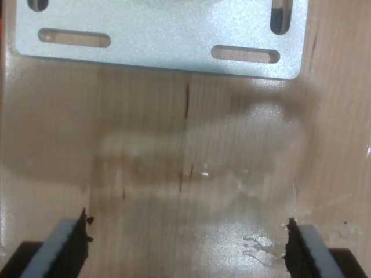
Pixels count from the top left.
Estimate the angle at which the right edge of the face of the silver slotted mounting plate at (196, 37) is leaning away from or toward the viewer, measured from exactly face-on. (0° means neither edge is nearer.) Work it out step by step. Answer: Normal (right, down, forward): [0.03, 0.20, -0.98]
Result: Away from the viewer by 4 degrees.
